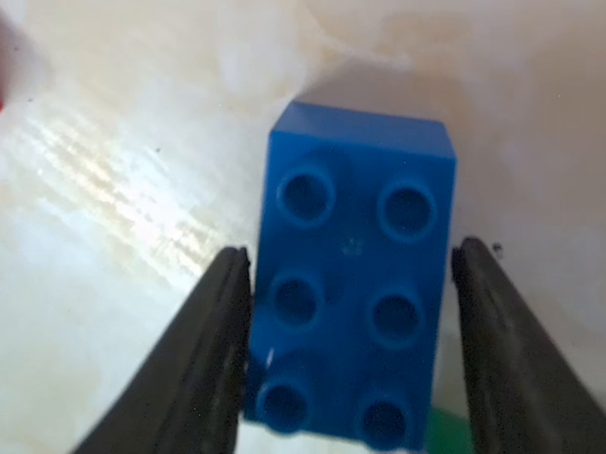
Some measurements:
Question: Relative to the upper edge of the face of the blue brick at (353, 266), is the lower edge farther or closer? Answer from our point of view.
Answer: farther

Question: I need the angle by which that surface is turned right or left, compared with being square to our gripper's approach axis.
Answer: left by 3°

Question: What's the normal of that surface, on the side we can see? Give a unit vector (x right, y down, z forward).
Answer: x=-0.15, y=0.37, z=-0.92

